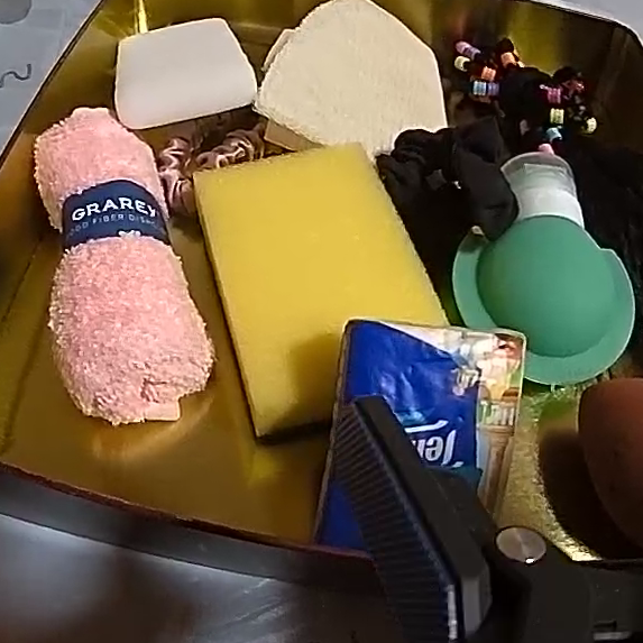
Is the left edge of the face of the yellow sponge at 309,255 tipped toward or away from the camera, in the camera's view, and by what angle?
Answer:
4° toward
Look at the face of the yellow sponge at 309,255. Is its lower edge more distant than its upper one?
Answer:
No
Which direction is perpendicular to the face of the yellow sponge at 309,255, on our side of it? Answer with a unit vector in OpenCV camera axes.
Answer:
(0.08, -0.49, -0.87)
